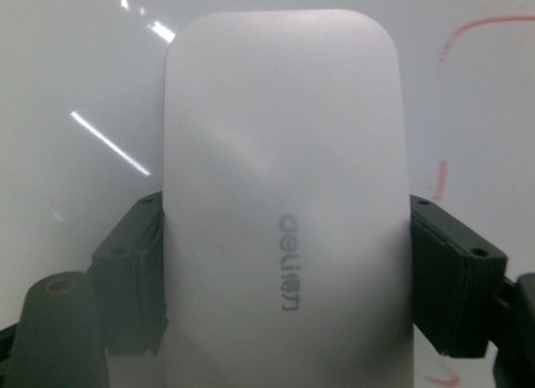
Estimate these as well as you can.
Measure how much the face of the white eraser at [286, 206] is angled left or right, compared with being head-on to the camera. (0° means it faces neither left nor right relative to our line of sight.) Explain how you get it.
Normal (right, down, forward): (0.06, -0.07, -1.00)
Result: 7° right.
